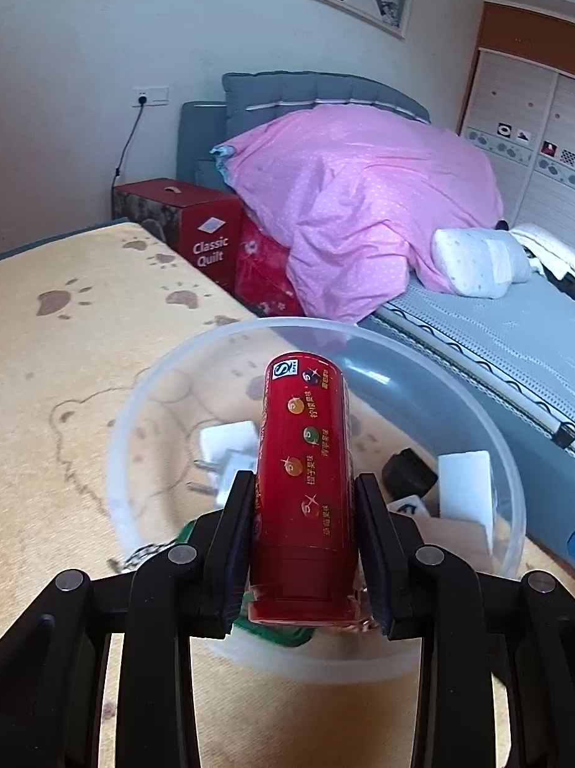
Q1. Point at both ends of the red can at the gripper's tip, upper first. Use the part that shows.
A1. x=307, y=352 and x=304, y=625

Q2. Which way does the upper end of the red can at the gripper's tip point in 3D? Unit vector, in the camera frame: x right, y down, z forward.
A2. [0.04, -0.80, 0.60]

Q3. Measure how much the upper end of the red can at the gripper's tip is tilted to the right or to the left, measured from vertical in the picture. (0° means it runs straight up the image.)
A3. Right by 1°

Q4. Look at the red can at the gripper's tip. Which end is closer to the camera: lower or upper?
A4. Lower

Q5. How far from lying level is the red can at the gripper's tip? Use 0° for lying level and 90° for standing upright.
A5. 11°

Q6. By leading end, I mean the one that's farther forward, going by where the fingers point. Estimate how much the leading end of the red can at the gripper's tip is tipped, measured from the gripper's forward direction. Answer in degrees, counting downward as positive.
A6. -38

